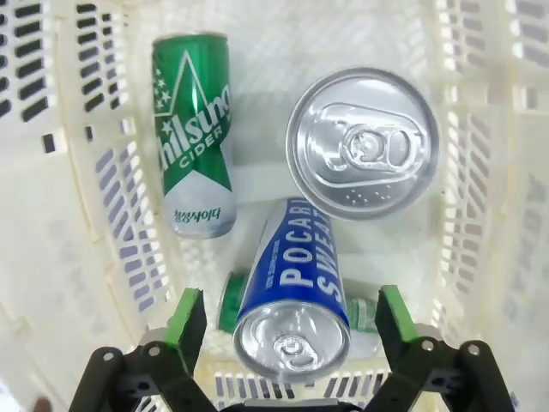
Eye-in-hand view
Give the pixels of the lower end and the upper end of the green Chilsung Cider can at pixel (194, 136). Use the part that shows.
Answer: (204, 238) and (190, 34)
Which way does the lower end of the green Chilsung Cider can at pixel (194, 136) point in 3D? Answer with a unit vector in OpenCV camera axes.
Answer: (0.02, 0.95, 0.33)
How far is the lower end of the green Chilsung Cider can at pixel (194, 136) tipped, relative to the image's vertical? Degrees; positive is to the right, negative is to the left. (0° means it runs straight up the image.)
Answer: 4
